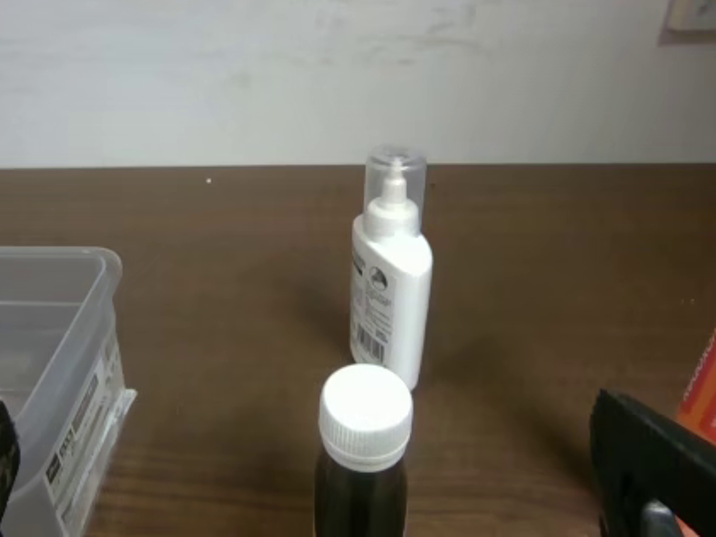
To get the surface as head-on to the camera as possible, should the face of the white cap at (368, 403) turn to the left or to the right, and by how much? Turn it to the left by 5 degrees
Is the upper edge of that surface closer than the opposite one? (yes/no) No
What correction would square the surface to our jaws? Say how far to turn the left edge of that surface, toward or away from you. Turn it toward me by 2 degrees
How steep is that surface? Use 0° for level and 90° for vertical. 1 degree
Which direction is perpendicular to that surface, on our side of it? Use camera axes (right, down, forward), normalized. [0.05, -0.83, -0.56]
